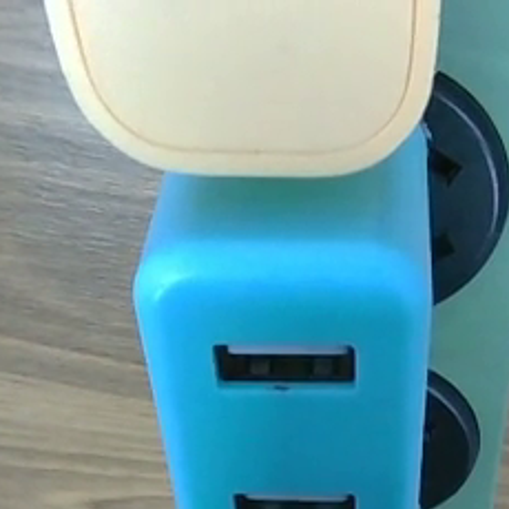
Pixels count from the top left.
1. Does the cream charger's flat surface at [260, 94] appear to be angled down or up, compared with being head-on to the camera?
down
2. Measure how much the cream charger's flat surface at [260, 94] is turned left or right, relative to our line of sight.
left by 5 degrees
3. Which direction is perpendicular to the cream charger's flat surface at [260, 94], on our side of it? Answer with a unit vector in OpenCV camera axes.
(-0.08, 0.48, -0.87)
